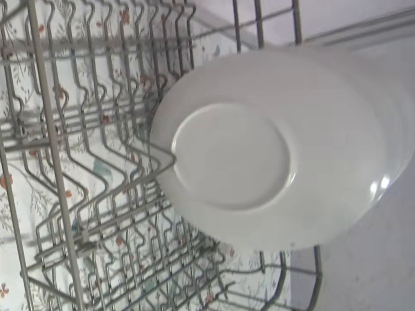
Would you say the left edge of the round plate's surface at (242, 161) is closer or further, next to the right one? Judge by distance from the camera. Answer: Further
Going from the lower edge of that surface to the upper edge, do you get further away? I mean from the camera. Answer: No
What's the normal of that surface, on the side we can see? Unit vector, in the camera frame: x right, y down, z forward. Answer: (-0.52, 0.20, -0.83)
